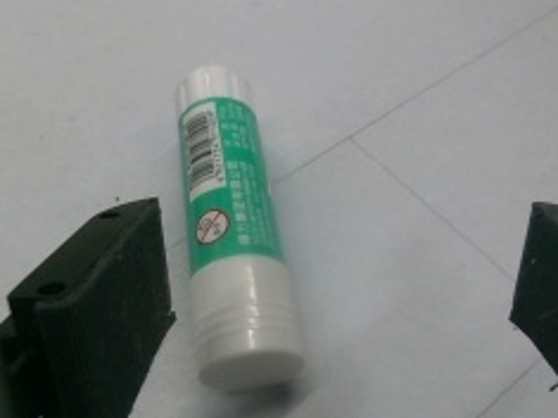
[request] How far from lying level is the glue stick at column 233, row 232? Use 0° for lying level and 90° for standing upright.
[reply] 0 deg
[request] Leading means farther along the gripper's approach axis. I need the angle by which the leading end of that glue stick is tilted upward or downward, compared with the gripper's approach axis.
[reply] up by 44 deg
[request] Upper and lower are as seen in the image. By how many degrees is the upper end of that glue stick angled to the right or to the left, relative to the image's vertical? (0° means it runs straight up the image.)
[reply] left by 9 deg
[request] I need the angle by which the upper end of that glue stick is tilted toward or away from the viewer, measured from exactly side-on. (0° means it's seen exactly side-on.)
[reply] away by 38 deg
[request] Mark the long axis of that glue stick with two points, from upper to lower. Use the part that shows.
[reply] column 206, row 67 and column 258, row 387
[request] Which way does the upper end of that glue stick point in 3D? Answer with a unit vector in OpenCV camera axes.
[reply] [-0.17, -0.79, 0.59]
